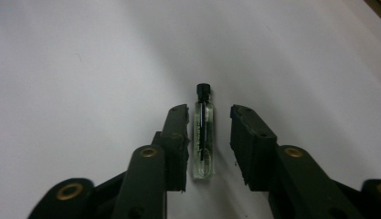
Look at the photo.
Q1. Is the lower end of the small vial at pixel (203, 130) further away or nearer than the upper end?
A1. Nearer.

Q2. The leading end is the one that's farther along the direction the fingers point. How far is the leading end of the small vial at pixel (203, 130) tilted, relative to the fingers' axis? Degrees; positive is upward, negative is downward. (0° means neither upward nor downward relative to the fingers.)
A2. 57

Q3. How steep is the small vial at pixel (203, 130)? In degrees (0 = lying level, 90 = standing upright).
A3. 0°.

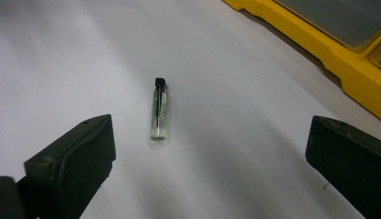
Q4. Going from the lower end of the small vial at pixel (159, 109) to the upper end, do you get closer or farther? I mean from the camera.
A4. Farther.

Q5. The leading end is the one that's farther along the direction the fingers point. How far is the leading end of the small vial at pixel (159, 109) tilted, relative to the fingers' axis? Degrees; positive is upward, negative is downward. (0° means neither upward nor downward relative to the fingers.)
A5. 42

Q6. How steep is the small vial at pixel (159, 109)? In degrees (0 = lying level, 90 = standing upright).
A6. 3°.

